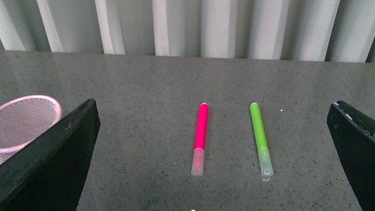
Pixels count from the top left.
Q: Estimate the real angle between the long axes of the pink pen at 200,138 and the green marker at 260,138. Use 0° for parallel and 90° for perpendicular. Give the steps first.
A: Ends: upper 204,102; lower 196,176
Axis, lower to upper (right, down, forward): [0.13, -0.68, 0.72]
Other ends: upper 253,103; lower 268,176
Other axis, lower to upper: [0.06, -0.68, 0.73]
Result: 4°
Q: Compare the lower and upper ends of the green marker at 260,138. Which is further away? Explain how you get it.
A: Ends: upper 253,103; lower 268,176
Axis, lower to upper (right, down, forward): [0.06, -0.68, 0.73]
Result: The upper end
